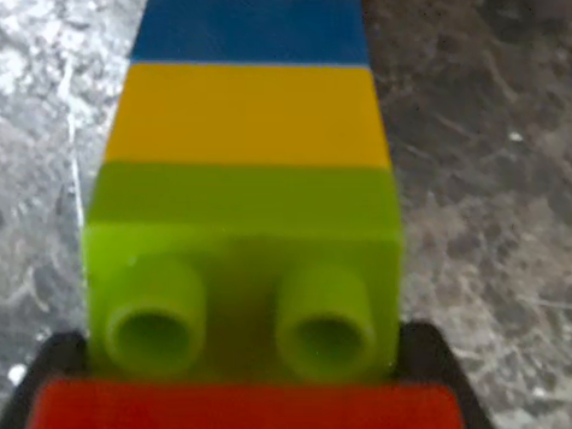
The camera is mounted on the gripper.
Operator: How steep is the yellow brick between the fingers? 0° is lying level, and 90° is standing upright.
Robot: 1 degree
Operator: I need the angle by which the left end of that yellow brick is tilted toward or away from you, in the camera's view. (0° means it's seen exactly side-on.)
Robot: 0 degrees
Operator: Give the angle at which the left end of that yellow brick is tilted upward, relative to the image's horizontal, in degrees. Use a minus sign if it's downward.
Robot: 2
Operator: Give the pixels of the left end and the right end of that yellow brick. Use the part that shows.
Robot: (107, 110) and (387, 121)
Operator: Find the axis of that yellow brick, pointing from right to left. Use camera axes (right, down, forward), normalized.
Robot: (-1.00, -0.03, -0.05)
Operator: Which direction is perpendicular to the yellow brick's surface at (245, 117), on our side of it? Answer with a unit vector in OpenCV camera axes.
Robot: (0.05, -0.73, -0.68)
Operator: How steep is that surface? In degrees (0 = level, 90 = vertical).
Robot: 87 degrees
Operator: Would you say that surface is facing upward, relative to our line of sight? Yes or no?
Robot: yes
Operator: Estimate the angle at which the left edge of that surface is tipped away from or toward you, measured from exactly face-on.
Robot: 2 degrees toward
